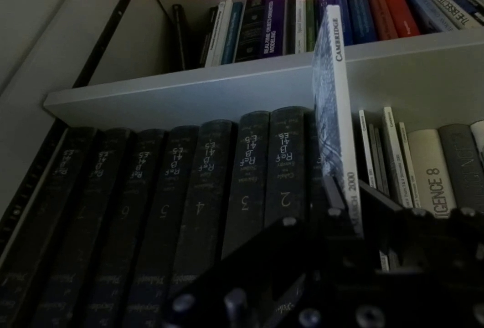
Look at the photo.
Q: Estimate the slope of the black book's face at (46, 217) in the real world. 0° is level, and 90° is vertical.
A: 90°.
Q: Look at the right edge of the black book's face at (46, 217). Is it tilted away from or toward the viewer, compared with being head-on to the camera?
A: Toward.
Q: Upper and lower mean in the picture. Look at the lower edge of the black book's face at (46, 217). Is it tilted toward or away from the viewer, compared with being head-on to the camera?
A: Toward.
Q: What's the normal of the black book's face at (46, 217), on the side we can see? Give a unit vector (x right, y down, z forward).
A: (-0.29, -0.51, -0.81)
